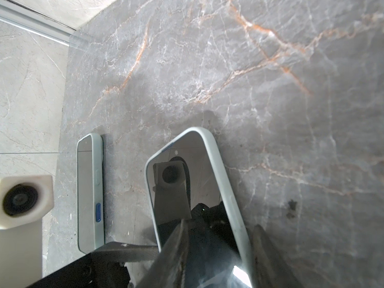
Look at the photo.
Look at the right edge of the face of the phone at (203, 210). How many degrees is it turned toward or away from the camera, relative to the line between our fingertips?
35° toward

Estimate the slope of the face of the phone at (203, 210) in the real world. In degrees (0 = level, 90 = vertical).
3°

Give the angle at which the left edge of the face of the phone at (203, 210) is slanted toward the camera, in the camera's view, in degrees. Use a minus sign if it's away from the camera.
-41

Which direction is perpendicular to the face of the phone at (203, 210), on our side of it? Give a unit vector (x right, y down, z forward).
(-0.69, -0.06, -0.72)

